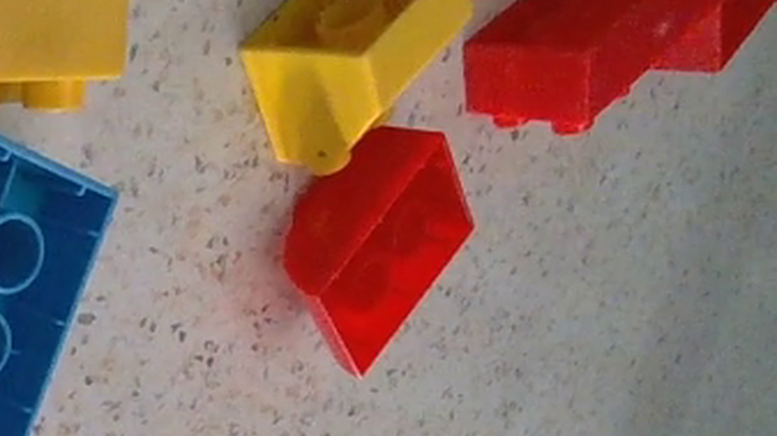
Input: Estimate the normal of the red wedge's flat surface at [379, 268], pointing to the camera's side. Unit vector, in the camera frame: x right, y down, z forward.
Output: (0.76, 0.10, -0.65)
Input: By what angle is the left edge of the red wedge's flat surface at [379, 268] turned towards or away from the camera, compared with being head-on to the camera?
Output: 49° towards the camera
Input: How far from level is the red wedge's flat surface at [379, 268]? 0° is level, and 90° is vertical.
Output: 8°
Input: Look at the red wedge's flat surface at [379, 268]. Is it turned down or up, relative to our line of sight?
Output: down
